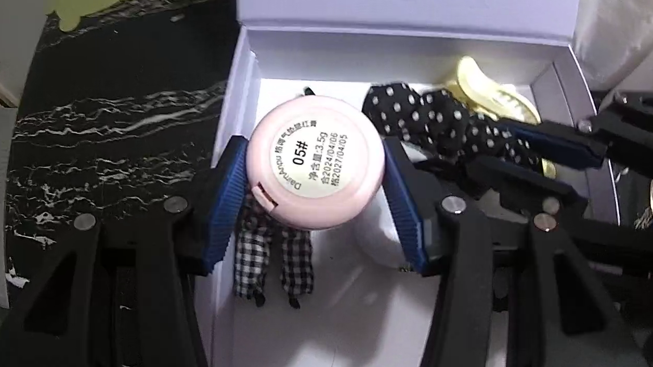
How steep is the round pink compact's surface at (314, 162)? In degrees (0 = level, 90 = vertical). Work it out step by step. Normal (right, down, forward): [0.06, -0.18, -0.98]
Up: [0.01, -0.23, -0.97]
Result: 4°
